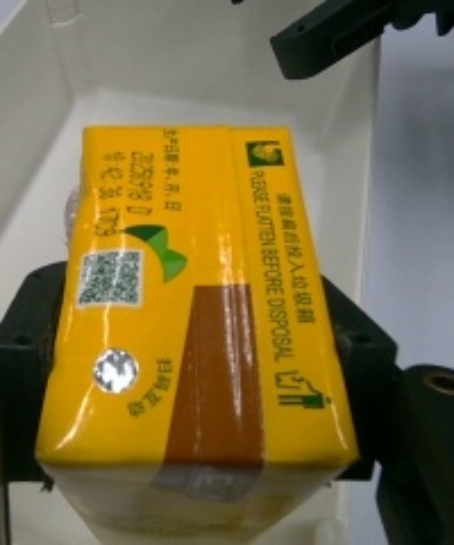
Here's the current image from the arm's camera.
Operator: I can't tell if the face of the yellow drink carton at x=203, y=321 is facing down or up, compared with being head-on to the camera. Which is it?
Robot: Up
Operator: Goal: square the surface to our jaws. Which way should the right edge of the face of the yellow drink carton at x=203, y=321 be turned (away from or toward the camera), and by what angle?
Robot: Turn it away from the camera by 2 degrees
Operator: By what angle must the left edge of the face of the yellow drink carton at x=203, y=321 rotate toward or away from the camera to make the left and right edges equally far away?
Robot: Turn it away from the camera by 6 degrees
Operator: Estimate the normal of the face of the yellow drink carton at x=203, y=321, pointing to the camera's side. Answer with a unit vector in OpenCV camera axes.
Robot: (0.14, -0.52, -0.84)
